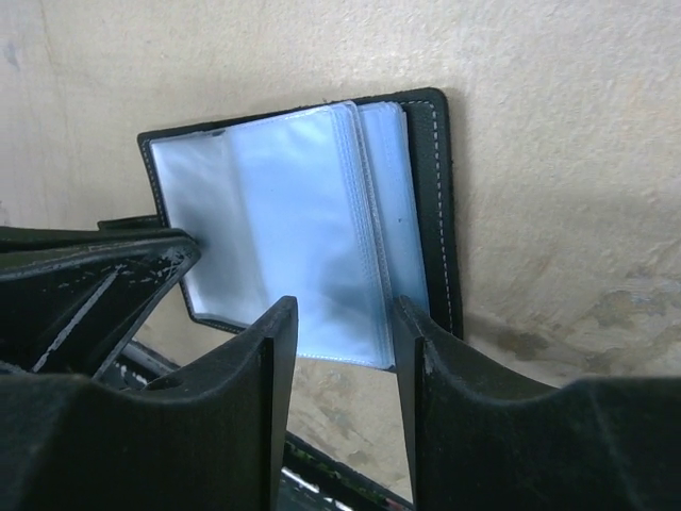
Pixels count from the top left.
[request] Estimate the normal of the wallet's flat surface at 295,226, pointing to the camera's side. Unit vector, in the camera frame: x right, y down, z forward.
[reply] x=-0.59, y=0.33, z=-0.74
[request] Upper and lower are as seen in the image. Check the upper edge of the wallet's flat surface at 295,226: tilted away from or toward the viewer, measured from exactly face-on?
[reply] toward
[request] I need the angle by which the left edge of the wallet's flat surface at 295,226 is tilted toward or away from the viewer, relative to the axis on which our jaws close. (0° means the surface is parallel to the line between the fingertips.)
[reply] 35 degrees away
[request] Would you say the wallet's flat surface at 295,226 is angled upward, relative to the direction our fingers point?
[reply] yes
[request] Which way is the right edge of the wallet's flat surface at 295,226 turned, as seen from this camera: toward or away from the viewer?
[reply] toward
